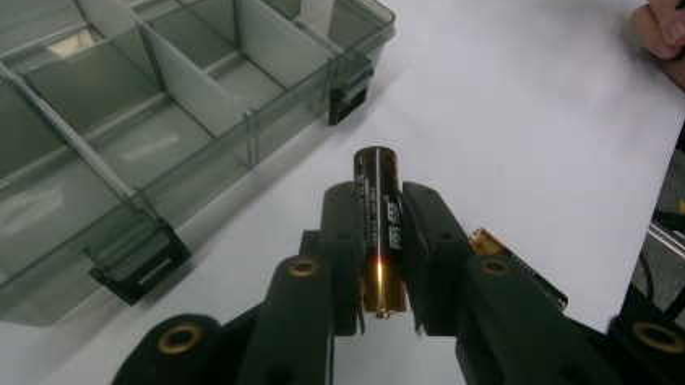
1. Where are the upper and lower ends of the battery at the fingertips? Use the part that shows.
(374,146) and (385,317)
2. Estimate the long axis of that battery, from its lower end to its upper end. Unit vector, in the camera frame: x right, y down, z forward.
[-0.03, -0.94, 0.33]
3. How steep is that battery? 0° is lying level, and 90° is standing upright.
6 deg
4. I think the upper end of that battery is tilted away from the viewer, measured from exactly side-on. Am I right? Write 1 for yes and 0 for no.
1
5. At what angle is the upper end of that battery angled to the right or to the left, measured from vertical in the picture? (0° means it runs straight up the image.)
4 deg left
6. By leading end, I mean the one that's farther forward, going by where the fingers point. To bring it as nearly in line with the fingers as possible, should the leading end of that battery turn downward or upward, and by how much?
turn it 53 deg down
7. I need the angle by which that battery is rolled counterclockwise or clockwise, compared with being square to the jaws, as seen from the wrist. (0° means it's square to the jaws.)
2 deg CCW
